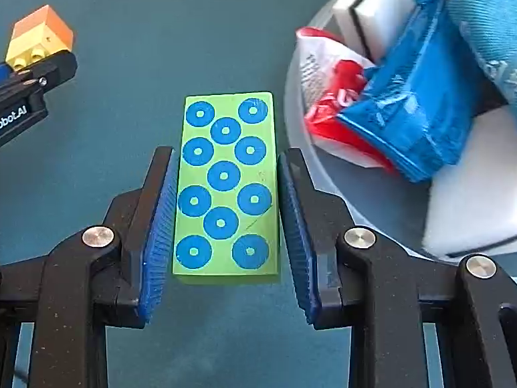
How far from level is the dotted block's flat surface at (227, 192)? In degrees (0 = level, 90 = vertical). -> 15 degrees.
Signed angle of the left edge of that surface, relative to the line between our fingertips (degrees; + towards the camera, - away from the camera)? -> -7
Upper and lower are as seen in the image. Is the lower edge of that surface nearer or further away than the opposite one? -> Nearer.
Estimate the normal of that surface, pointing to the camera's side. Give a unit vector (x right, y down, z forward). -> x=-0.04, y=-0.34, z=-0.94
